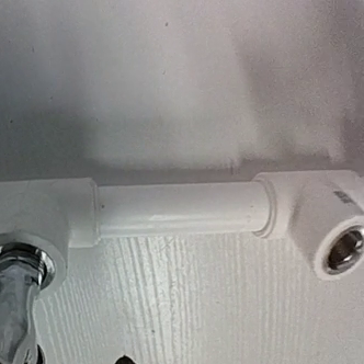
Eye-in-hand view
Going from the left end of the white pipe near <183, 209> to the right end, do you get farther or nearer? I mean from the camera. farther
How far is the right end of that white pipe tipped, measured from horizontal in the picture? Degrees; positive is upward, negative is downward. 2
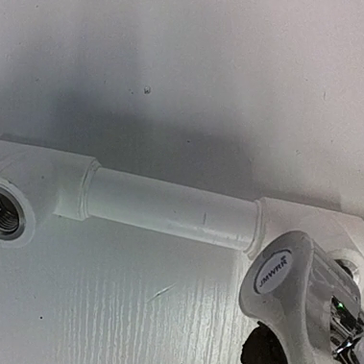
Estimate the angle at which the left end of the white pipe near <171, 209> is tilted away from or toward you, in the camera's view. 1 degree toward me
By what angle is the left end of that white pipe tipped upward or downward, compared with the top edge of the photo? 12 degrees upward
